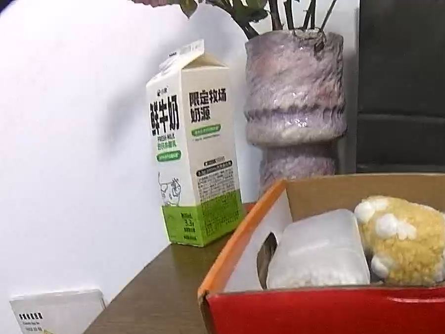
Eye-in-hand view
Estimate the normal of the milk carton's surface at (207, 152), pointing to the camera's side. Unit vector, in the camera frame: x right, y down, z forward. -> [0.65, -0.01, -0.76]
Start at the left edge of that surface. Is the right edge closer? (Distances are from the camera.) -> no
